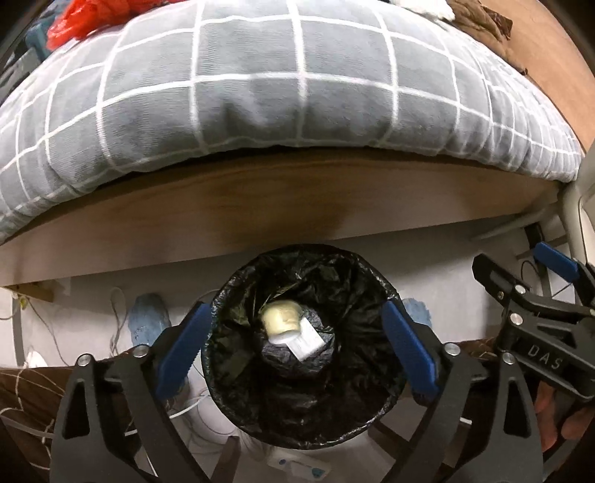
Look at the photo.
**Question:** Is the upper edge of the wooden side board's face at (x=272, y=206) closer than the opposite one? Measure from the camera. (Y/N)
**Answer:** Y

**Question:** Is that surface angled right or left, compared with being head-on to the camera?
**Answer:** right

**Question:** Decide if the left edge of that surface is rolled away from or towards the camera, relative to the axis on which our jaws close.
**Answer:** towards the camera

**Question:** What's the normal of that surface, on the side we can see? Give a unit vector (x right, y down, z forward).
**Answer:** x=0.18, y=0.93, z=-0.33

